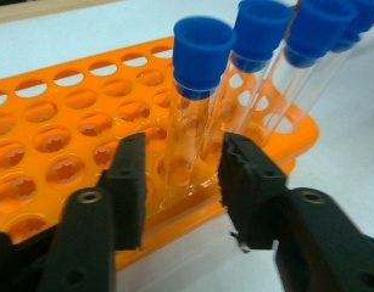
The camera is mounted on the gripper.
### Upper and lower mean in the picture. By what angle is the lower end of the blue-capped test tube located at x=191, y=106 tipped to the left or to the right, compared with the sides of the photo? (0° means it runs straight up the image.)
left by 12°

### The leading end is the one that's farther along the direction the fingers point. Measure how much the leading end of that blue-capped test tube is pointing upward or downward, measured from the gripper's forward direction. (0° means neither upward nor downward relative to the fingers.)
down by 52°

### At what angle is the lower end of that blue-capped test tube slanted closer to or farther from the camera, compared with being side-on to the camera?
farther by 52°

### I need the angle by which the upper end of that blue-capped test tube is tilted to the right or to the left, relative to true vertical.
right by 1°

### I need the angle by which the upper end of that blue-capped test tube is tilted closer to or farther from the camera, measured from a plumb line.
closer by 5°

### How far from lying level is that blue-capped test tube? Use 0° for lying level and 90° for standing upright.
85°

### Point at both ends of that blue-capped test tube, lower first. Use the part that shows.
x=174, y=186 and x=209, y=17

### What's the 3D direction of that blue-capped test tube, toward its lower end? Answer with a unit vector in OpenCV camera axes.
(-0.13, 0.56, 0.82)

